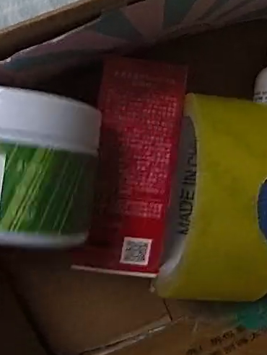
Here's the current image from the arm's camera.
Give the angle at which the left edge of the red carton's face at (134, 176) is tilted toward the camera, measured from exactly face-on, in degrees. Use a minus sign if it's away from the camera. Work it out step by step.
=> Normal (right, down, forward): (0.11, 0.06, -0.99)
Result: 7
